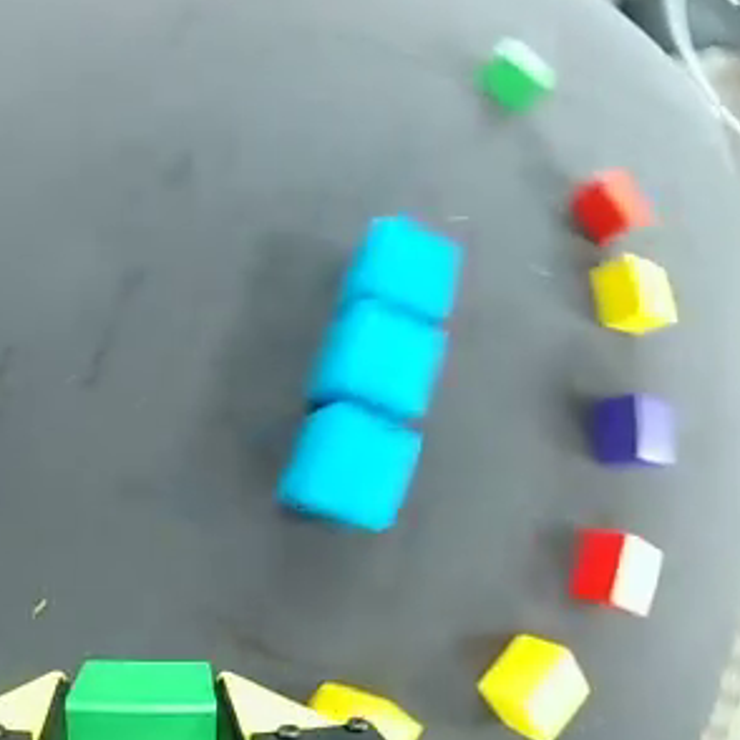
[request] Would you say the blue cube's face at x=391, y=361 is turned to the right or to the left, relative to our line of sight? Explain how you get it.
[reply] Normal (right, down, forward): (0.38, -0.25, -0.89)
Result: to the right
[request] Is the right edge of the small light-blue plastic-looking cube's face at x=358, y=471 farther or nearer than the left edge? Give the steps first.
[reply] Normal (right, down, forward): (0.40, -0.26, -0.88)
Result: farther
